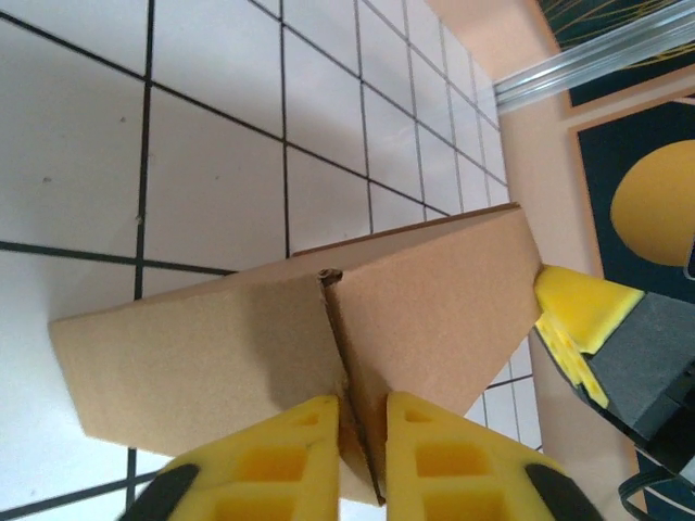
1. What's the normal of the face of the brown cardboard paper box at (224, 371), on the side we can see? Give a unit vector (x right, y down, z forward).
[-0.57, 0.20, -0.80]
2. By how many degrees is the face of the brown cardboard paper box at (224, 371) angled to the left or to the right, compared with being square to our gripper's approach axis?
35° to the left
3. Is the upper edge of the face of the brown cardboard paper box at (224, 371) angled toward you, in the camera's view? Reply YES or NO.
YES
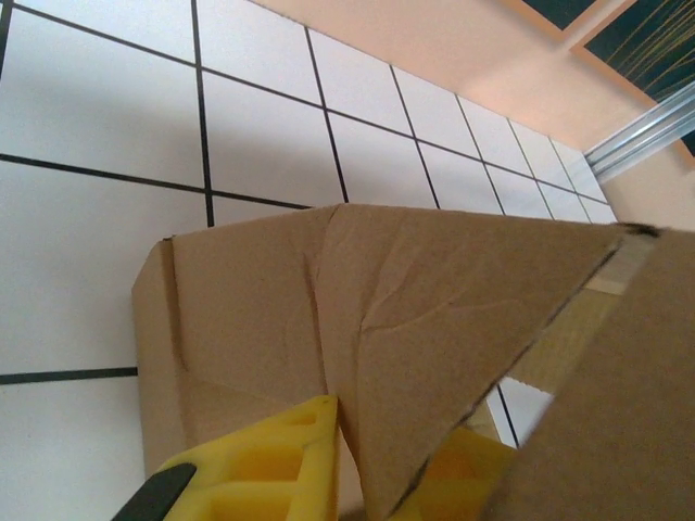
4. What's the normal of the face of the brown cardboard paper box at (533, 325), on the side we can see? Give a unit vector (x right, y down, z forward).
[-0.73, -0.40, -0.56]
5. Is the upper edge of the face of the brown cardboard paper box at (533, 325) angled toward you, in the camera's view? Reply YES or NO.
NO
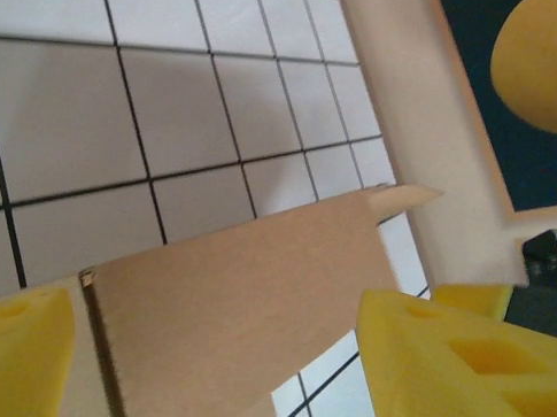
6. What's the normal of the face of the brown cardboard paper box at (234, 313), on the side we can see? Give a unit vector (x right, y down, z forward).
[0.74, -0.24, -0.63]
